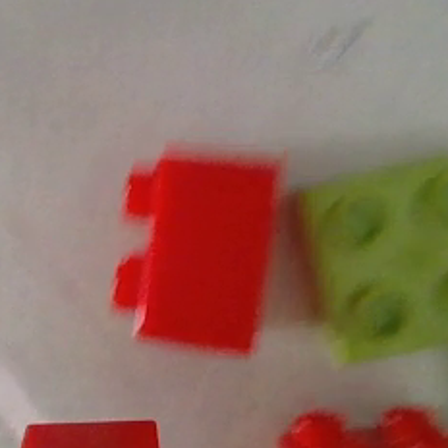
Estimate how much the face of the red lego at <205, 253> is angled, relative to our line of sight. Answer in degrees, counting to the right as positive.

0

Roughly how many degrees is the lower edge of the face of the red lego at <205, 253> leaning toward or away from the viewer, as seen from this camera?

4 degrees away.

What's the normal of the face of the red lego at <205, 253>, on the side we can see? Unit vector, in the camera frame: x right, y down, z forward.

(0.02, 0.03, -1.00)

